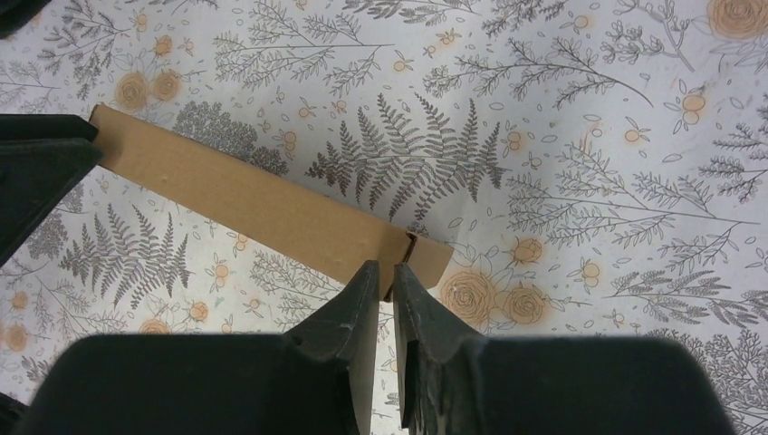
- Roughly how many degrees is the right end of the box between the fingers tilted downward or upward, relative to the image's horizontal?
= 23 degrees downward
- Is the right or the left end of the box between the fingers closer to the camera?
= the right end
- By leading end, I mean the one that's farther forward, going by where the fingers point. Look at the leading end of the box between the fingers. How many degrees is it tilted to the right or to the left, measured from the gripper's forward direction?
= 64 degrees to the left
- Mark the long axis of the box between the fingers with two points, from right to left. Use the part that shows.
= (441, 279) and (83, 130)
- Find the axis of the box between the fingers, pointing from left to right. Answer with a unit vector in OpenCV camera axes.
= [0.89, 0.34, -0.29]
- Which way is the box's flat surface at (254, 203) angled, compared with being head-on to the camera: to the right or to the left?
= to the left
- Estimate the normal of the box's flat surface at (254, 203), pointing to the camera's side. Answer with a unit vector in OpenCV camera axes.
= [-0.29, -0.07, -0.95]
